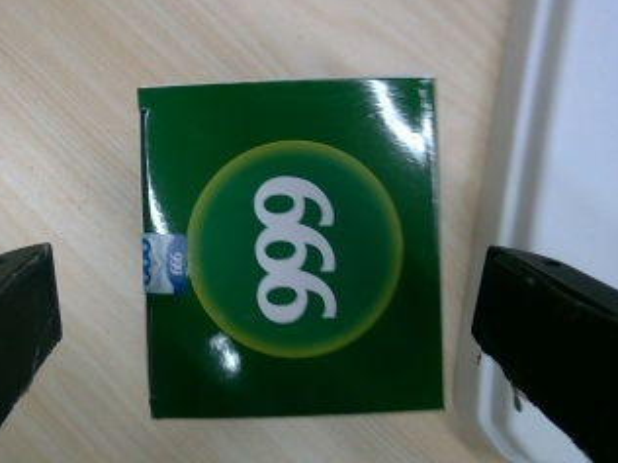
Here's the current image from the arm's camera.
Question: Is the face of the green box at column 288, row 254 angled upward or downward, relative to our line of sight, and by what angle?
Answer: down by 5 degrees

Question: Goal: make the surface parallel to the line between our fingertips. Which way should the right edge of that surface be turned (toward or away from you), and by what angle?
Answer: turn it away from me by 2 degrees

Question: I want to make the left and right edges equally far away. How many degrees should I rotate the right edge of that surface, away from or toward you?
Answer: turn it toward me by 7 degrees

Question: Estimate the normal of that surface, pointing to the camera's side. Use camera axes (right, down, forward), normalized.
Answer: x=0.17, y=0.03, z=-0.99

